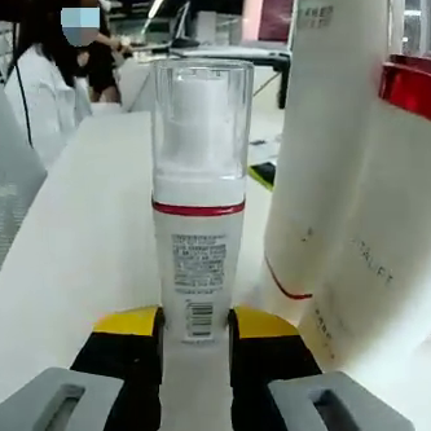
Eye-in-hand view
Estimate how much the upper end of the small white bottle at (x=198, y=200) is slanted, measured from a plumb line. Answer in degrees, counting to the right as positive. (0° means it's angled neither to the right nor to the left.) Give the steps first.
Ends: upper (x=203, y=59); lower (x=192, y=341)
Axis, lower to upper (right, down, forward): x=0.06, y=-0.87, z=-0.49
Up: x=0.06, y=-0.82, z=-0.56
Result: 0
